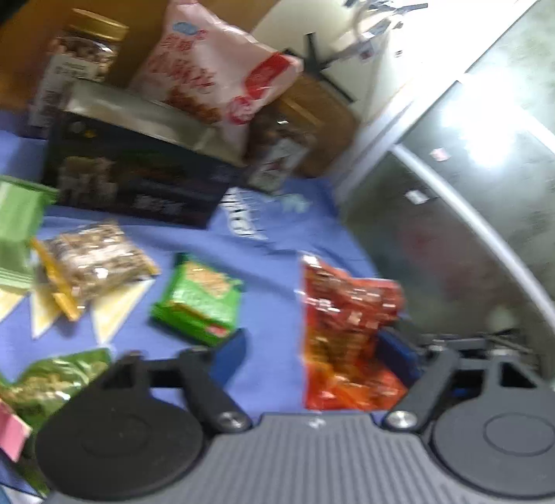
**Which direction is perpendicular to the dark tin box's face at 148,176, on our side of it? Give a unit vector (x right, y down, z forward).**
(0.51, 0.67, -0.55)

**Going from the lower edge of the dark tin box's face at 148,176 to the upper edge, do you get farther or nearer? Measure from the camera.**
nearer

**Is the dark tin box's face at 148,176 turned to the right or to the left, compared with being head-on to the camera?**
right

